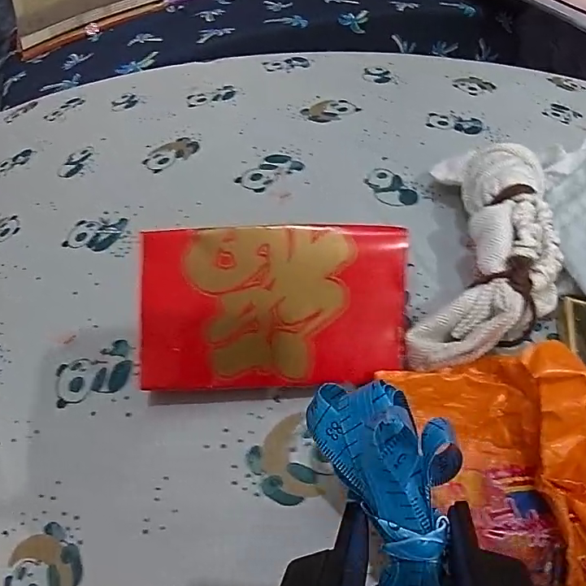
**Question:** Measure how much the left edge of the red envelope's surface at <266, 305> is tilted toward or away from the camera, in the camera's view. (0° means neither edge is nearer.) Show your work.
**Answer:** Normal (right, down, forward): (-0.03, 0.02, -1.00)
Result: 5 degrees away

